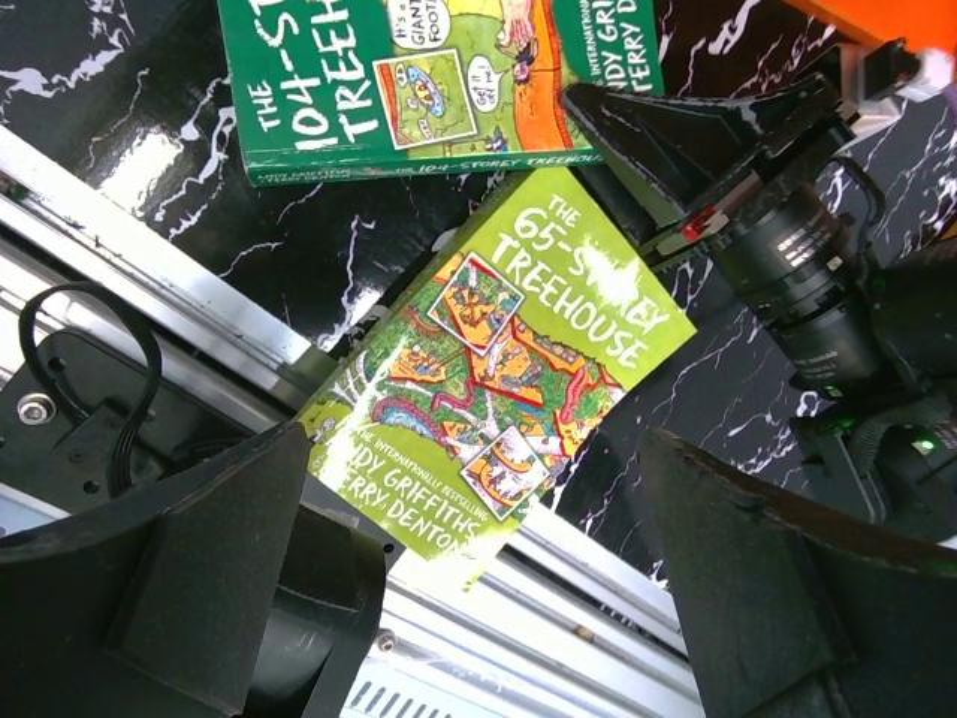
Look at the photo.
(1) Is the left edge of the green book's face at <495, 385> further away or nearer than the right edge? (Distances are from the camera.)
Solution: Nearer.
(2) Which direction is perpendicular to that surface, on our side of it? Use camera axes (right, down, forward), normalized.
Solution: [0.33, 0.16, -0.93]
